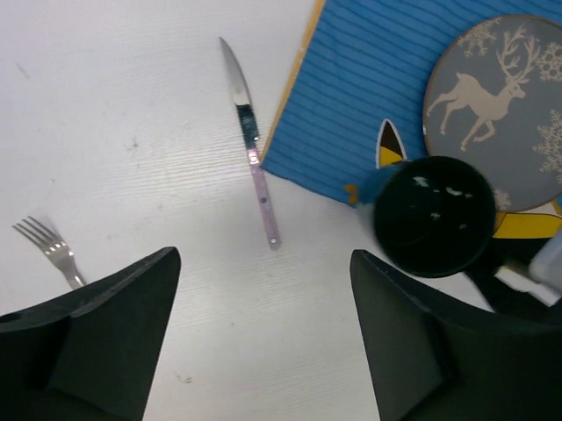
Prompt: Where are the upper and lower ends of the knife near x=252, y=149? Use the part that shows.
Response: x=227, y=36 and x=275, y=249

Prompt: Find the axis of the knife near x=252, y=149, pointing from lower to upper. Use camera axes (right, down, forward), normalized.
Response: (-0.22, -0.97, -0.09)

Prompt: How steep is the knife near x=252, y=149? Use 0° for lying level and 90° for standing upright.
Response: 1 degree

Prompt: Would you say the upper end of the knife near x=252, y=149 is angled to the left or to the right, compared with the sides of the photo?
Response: left

